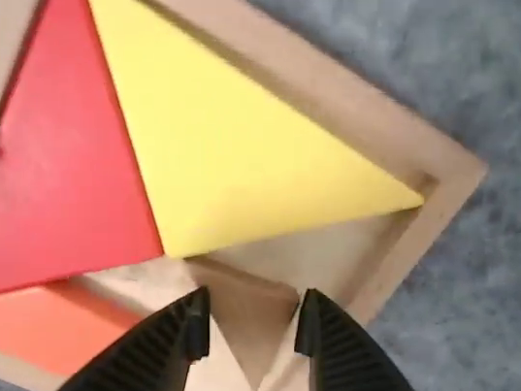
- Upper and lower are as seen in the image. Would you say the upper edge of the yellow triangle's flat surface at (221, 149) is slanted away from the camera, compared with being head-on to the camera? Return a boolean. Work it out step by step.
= Normal (right, down, forward): (0.03, 0.28, -0.96)
Result: False
